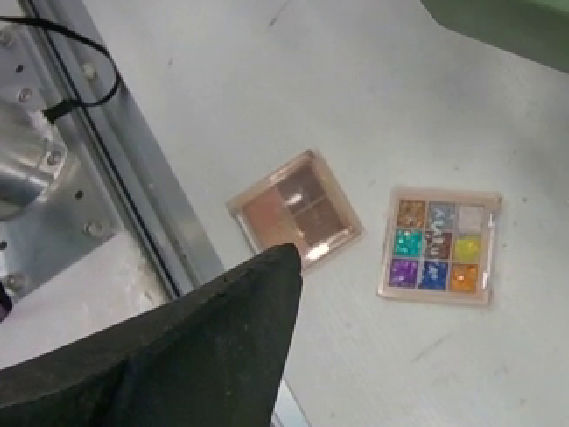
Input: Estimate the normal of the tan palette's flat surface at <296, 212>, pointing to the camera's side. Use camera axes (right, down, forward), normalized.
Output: [-0.41, -0.23, -0.89]
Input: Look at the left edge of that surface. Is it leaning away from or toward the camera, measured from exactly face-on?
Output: Away.
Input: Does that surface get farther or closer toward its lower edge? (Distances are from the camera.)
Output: Closer.
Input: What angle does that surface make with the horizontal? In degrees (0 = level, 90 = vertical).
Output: 0 deg.
